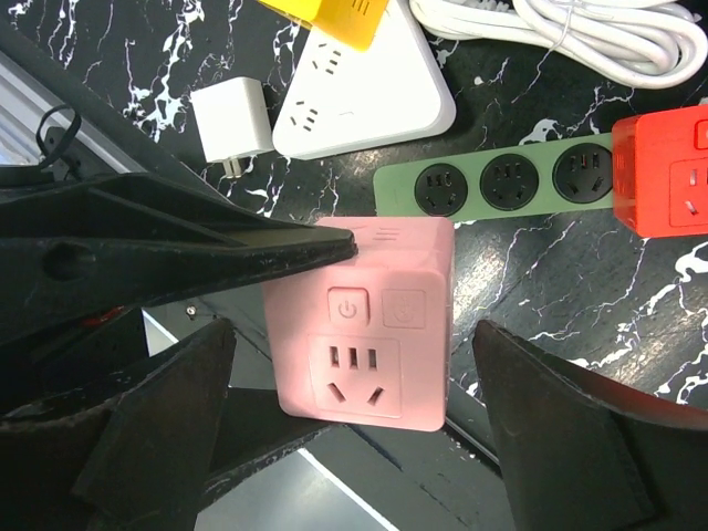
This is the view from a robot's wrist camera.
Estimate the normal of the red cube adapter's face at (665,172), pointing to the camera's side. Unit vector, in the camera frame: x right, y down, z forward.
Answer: (-0.35, 0.25, -0.90)
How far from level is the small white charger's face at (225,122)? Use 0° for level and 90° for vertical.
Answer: 1°
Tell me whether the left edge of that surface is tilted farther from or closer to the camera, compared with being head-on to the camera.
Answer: farther
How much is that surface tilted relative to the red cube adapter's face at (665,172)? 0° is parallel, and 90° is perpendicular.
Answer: 1°
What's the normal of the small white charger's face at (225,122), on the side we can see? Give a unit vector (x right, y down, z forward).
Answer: (-0.34, 0.25, -0.91)
